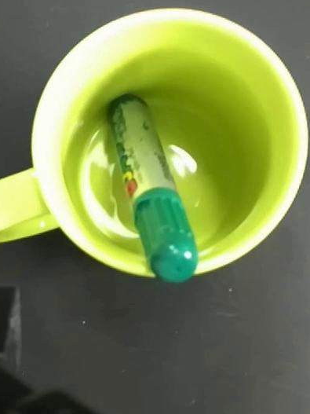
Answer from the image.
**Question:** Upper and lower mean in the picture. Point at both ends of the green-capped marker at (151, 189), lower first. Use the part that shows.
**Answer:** (181, 281) and (120, 96)

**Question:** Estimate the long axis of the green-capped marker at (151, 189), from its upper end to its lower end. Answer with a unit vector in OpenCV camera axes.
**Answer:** (0.18, 0.55, -0.81)

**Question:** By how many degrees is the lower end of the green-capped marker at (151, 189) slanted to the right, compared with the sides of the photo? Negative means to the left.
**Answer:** 18

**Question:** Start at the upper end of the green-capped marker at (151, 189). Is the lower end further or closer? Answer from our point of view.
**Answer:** Closer.

